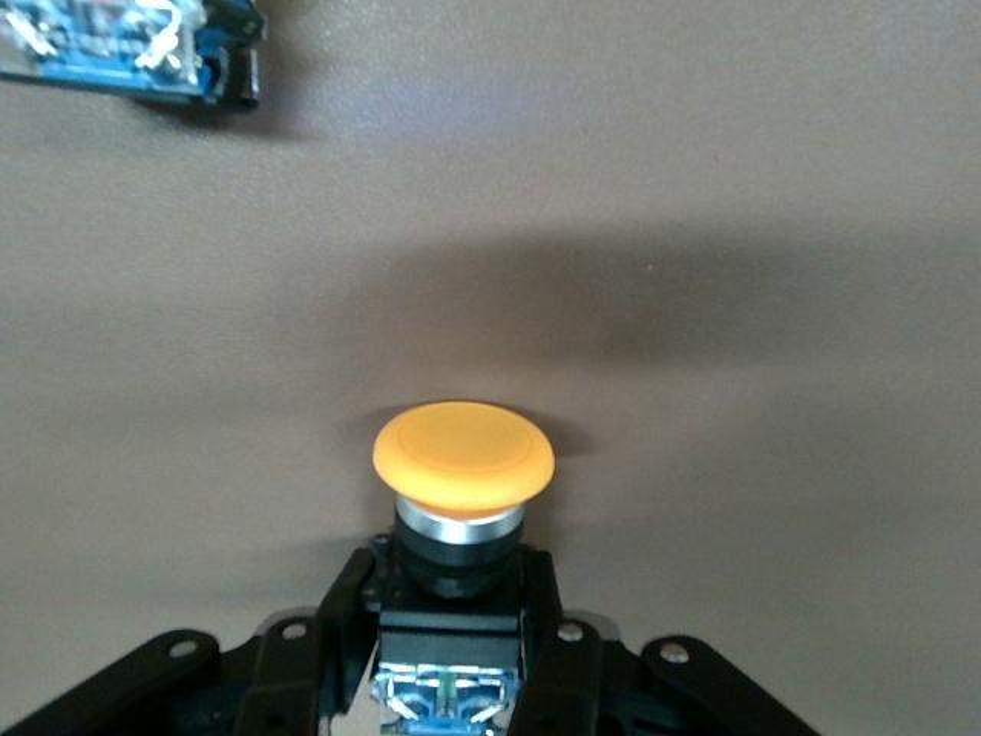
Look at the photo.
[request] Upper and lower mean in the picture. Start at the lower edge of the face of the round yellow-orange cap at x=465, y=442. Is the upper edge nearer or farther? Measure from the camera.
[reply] farther
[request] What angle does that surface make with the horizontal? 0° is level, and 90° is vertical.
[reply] 79°
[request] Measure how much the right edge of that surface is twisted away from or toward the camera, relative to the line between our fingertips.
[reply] away by 3°
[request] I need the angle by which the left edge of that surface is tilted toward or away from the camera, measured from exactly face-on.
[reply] toward by 2°
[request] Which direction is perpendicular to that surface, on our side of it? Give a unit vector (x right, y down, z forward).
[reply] x=0.05, y=-0.87, z=-0.49
